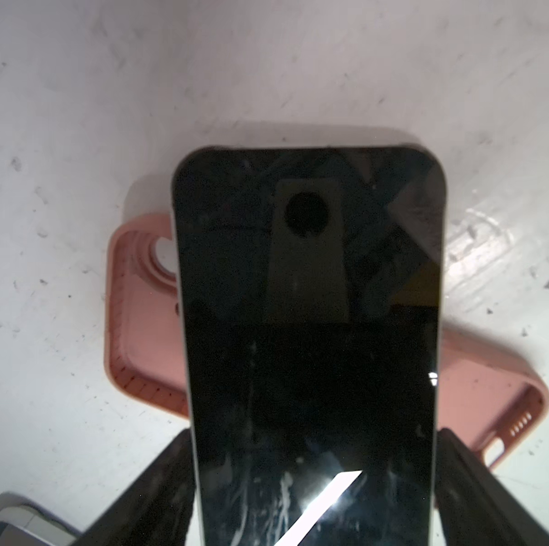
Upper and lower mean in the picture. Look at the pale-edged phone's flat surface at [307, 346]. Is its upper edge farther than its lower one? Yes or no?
No.
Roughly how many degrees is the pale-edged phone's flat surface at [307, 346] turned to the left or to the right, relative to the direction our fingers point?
Left by 1 deg.
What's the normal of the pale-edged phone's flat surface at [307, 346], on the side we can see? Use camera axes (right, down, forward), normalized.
x=-0.14, y=0.19, z=-0.97
